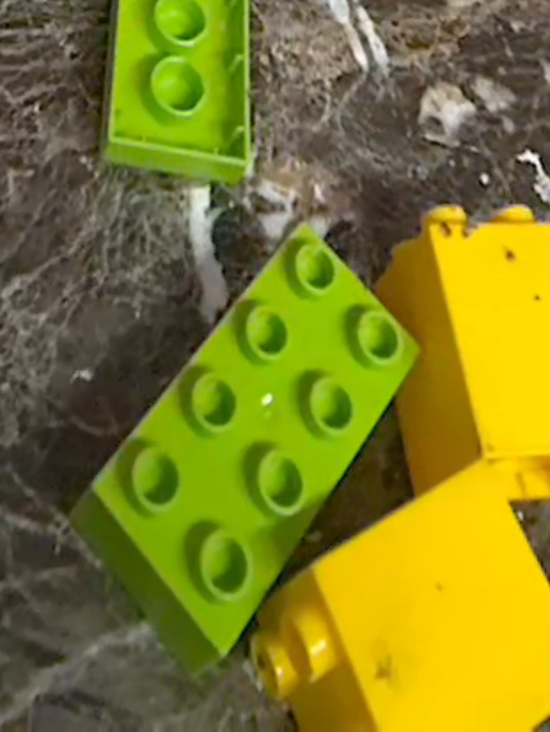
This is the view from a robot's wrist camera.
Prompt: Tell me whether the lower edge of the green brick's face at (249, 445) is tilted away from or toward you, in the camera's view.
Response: Toward me

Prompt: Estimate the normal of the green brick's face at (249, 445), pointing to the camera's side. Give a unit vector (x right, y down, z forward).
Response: x=0.30, y=-0.32, z=-0.90

